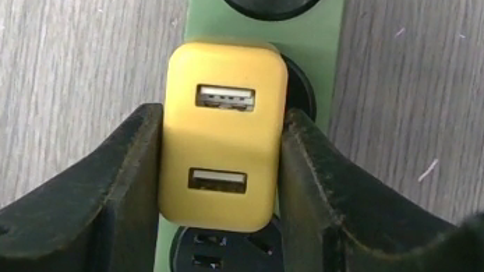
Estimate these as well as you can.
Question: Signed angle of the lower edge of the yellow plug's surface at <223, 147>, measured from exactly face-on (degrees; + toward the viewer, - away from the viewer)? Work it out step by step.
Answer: Normal (right, down, forward): x=0.02, y=0.10, z=-0.99
Result: -7

